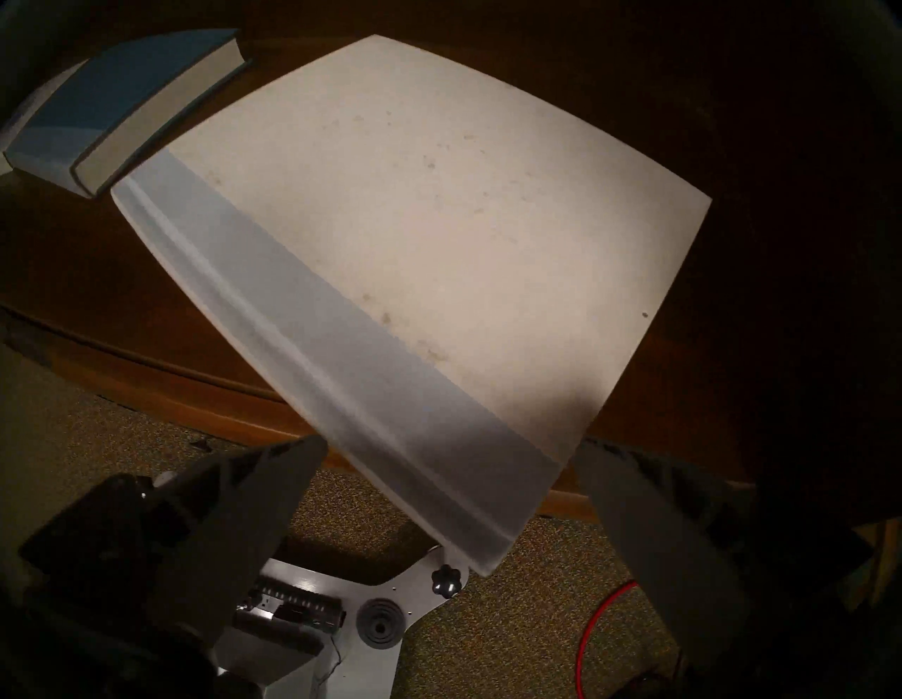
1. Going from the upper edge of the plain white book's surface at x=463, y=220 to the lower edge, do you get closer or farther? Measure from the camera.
Closer.
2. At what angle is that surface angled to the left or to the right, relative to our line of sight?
7 deg to the right.
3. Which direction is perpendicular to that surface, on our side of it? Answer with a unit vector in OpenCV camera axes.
[0.07, -0.39, -0.92]
